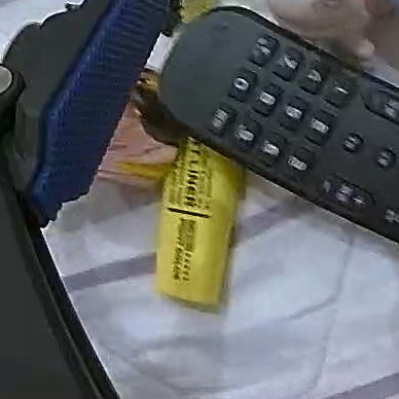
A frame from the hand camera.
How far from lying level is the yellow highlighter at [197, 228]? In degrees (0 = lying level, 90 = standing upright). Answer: 1 deg
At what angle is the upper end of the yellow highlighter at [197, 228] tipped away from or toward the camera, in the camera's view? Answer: 7 deg toward the camera
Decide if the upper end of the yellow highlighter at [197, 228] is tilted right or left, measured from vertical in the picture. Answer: right
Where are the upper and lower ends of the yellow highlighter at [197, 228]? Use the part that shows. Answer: [211, 147] and [185, 308]
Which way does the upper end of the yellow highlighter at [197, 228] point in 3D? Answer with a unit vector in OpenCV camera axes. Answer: (0.19, -0.98, -0.07)
